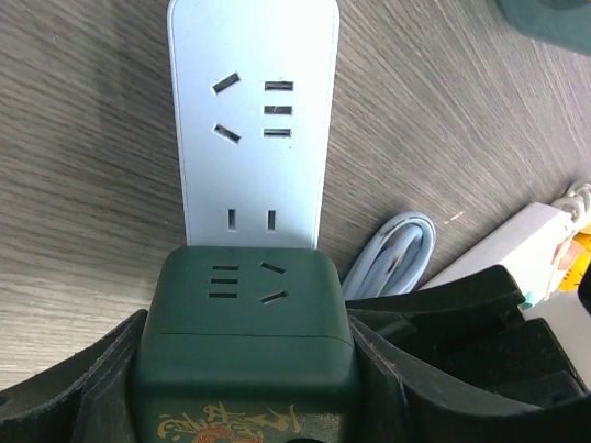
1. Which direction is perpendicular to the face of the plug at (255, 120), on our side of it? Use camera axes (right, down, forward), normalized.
[0.09, 0.47, -0.88]
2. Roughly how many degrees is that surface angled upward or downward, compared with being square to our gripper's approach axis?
16 deg up
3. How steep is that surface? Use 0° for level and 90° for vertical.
34 deg
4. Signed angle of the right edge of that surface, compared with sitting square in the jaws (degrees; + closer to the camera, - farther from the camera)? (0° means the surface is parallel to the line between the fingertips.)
0
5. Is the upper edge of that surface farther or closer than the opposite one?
closer
